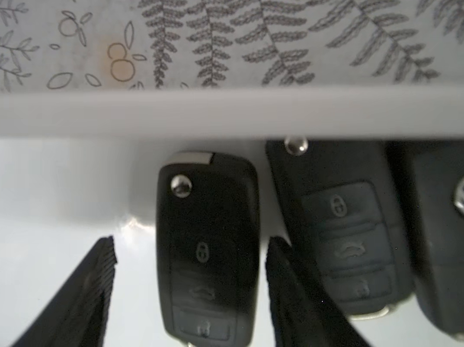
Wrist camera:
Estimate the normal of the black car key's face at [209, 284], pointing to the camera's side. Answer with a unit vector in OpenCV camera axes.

x=0.03, y=0.48, z=-0.88

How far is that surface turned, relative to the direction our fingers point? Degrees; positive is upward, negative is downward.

13

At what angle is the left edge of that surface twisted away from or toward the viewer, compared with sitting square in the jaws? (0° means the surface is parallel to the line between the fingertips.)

5° away.

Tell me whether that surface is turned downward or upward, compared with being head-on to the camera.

Down.

